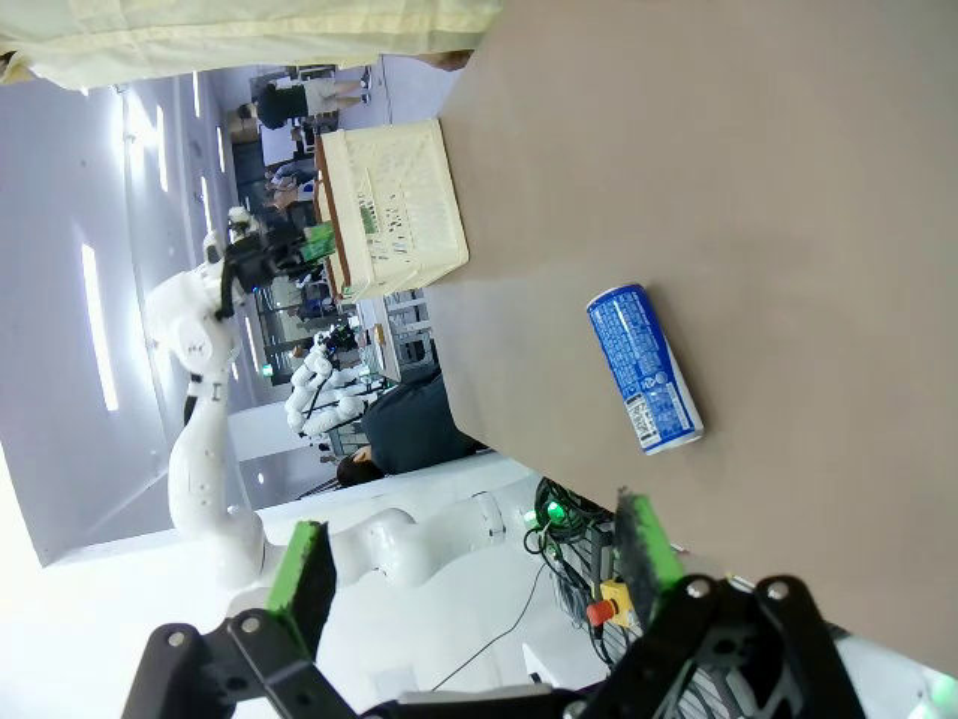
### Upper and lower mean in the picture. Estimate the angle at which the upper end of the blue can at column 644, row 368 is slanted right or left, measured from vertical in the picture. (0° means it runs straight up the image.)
22 degrees left

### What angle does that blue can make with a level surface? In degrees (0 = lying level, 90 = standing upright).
1 degree

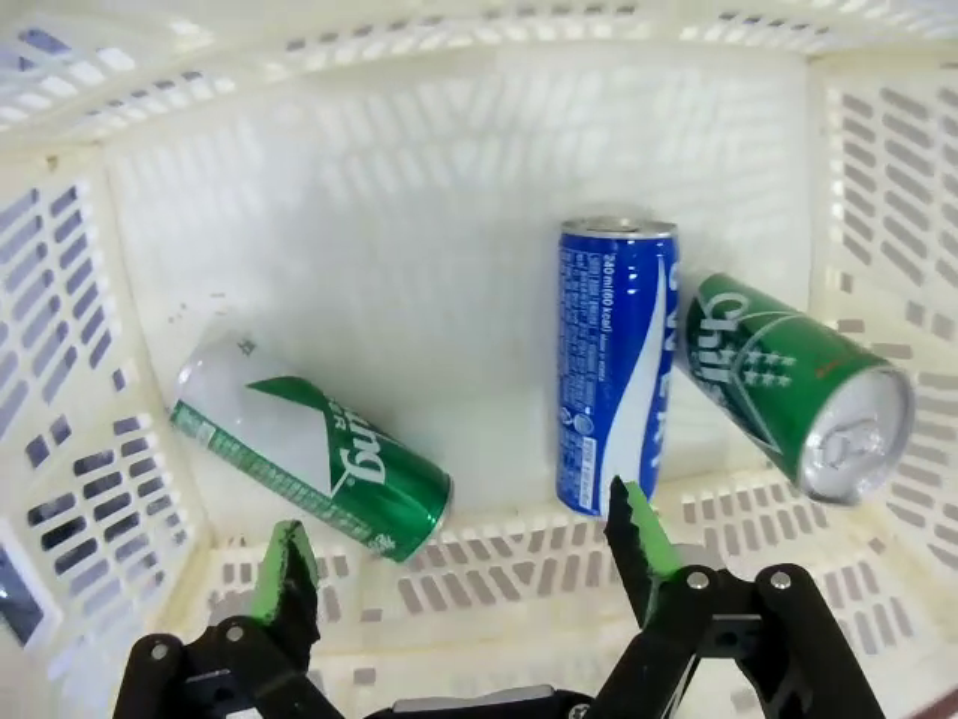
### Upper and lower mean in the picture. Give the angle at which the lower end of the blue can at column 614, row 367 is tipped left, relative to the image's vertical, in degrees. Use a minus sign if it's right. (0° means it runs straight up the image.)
5

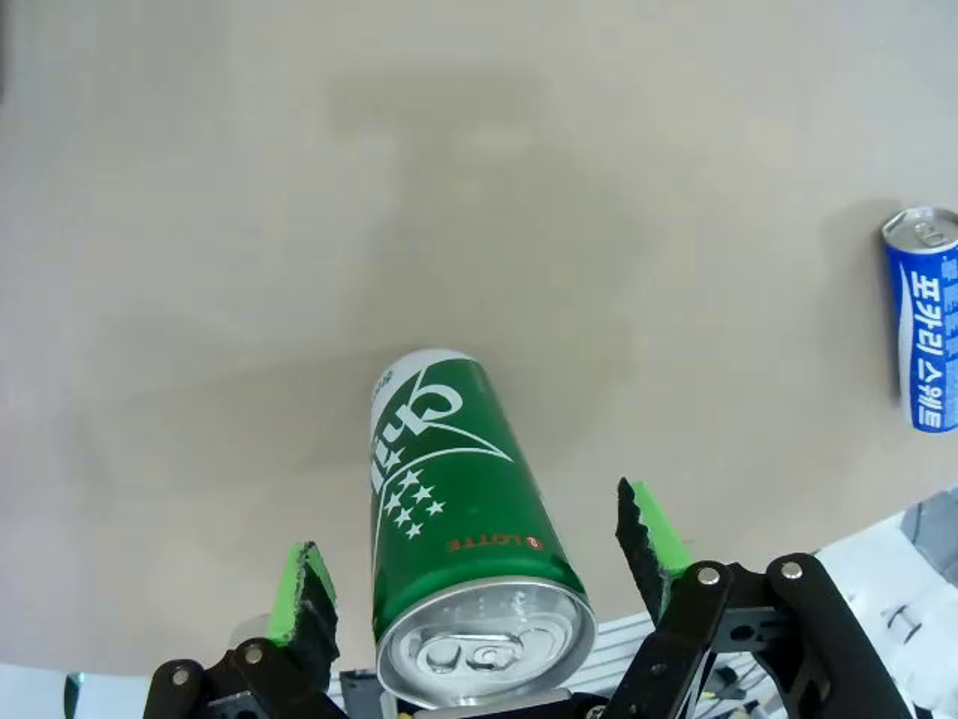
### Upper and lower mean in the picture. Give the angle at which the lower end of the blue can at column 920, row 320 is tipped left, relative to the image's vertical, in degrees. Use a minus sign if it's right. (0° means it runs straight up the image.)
-4

